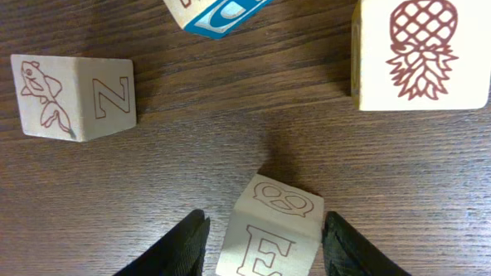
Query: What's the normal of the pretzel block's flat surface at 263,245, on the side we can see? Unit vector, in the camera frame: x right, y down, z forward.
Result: (-0.19, 0.15, -0.97)
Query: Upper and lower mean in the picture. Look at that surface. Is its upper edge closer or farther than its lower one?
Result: Closer
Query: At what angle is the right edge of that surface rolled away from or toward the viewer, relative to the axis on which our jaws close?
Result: 7 degrees toward
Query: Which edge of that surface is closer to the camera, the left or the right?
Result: Right
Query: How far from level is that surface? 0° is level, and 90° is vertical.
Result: 8 degrees
